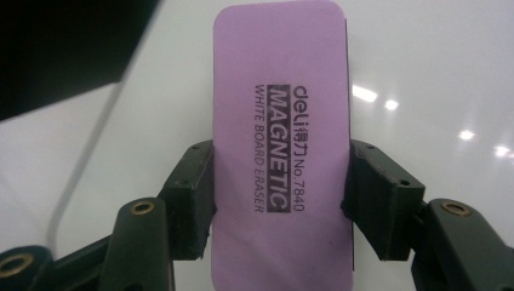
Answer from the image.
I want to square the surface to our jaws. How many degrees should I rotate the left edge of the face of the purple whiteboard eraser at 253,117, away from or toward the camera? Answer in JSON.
{"turn": "toward", "degrees": 6}
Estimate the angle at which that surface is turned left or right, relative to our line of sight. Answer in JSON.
{"direction": "left", "degrees": 6}
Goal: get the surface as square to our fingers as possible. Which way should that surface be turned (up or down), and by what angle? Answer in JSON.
{"turn": "down", "degrees": 16}
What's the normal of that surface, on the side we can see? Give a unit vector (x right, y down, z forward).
(-0.10, 0.04, -0.99)
